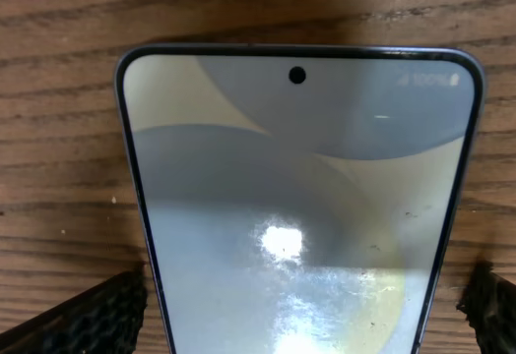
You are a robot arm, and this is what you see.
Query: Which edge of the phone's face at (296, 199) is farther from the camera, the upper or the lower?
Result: Lower
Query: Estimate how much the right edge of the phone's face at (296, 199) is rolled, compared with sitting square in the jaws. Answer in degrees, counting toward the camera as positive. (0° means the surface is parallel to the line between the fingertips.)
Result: 1
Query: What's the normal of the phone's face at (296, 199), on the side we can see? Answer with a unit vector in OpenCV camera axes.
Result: (-0.13, 0.43, -0.90)
